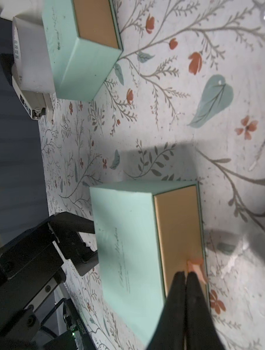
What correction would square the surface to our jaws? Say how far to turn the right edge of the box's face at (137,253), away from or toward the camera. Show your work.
Normal (right, down, forward): (-0.86, 0.13, -0.49)
Line between the fingertips: (0.96, 0.01, -0.28)
Result: Turn it 44 degrees away from the camera.
